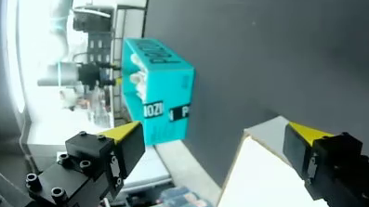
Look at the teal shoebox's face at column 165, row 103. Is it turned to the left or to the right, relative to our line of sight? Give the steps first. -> Normal (right, down, forward): (0.46, 0.48, -0.75)
Result: Right.
